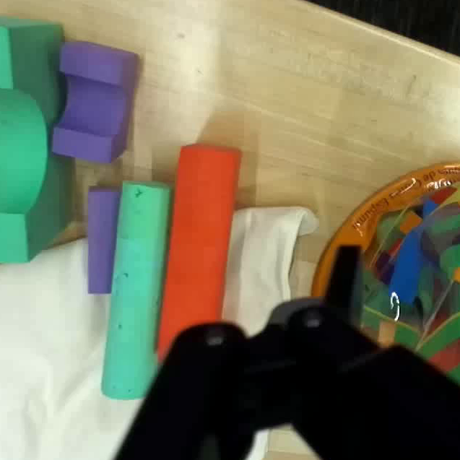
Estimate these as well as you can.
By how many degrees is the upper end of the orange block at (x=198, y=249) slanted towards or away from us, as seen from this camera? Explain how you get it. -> Ends: upper (x=213, y=144); lower (x=182, y=359)
Axis, lower to upper (right, down, forward): (0.13, -0.98, -0.13)
Result: 10° towards us
